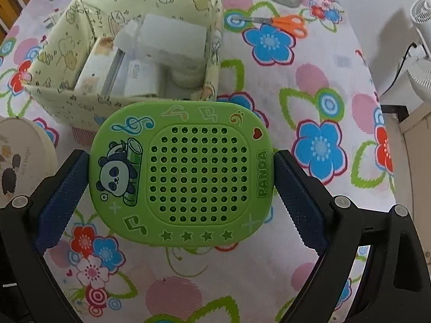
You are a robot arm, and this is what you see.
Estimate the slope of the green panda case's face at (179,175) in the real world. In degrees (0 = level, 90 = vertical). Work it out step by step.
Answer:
Normal (right, down, forward): x=0.14, y=-0.04, z=-0.99
Up: x=0.05, y=-0.24, z=-0.97
Result: 13°
